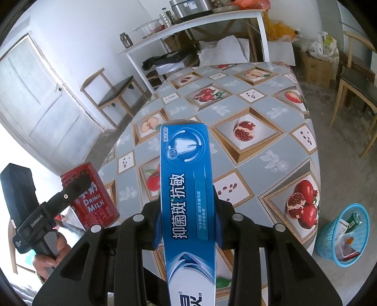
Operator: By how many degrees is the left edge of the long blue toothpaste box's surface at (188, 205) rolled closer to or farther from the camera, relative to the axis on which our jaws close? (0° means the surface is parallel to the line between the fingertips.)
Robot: 4° farther.
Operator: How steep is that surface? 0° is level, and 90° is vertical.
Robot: 28°.
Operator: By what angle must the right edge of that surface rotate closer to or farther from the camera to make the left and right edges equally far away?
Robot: Turn it 3° farther from the camera.
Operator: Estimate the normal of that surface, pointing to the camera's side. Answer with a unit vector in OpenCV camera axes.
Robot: (-0.05, -0.28, -0.96)
